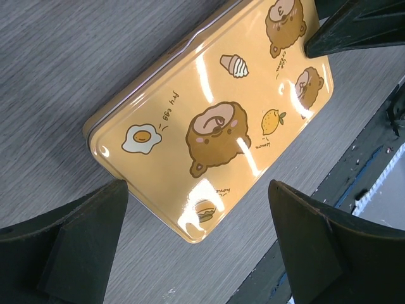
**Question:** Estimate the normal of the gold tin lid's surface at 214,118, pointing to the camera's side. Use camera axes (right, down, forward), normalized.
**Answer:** [0.46, 0.27, -0.84]

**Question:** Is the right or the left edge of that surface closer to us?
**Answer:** the left edge

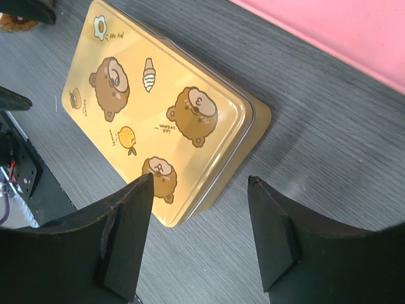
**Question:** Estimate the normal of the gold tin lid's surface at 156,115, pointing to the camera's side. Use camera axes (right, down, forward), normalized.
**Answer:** [-0.53, 0.08, -0.84]

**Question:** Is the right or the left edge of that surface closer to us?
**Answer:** the right edge

